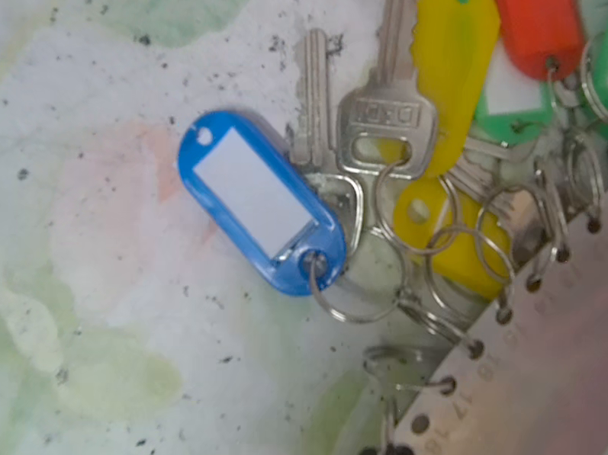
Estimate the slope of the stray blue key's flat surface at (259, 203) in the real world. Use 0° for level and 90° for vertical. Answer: 1 degree
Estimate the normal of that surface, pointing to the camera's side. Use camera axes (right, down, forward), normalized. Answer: x=-0.03, y=0.08, z=-1.00
